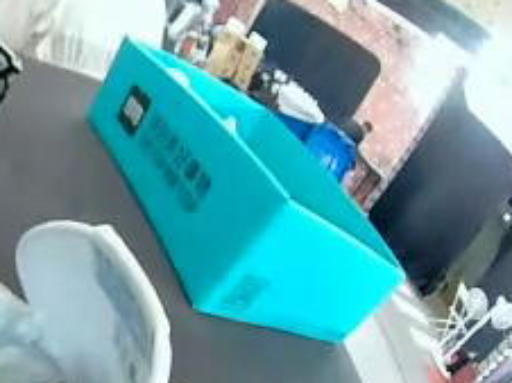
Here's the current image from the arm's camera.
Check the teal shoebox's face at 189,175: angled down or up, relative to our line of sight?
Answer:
Up.
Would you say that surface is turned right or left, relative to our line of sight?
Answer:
Left.
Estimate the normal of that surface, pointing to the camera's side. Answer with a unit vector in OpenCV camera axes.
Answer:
(-0.61, -0.28, -0.74)
